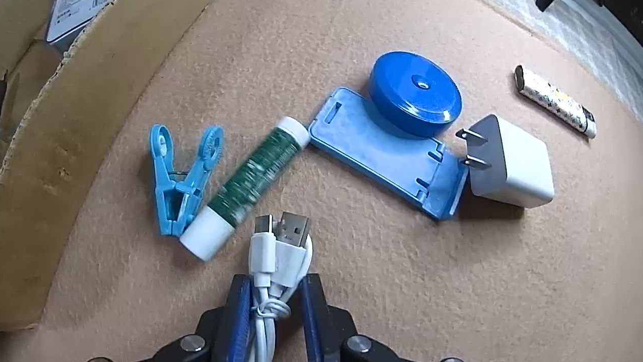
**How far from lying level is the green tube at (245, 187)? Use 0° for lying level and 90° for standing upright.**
1°.

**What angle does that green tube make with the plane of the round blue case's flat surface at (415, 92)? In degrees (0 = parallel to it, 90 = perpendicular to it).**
7°.

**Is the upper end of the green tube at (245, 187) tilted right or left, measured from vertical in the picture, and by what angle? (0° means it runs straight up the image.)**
40° right.

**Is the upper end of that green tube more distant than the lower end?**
Yes.

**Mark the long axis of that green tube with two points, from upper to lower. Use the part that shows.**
(300, 122) and (192, 253)

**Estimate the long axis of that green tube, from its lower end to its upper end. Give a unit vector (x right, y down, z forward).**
[0.58, -0.75, 0.30]

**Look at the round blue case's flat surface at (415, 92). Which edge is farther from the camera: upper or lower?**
Upper.

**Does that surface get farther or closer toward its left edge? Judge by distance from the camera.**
Closer.

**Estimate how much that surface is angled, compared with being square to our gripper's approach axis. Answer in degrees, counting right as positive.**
1

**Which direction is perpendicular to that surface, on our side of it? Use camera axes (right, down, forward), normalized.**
[0.15, -0.40, -0.91]

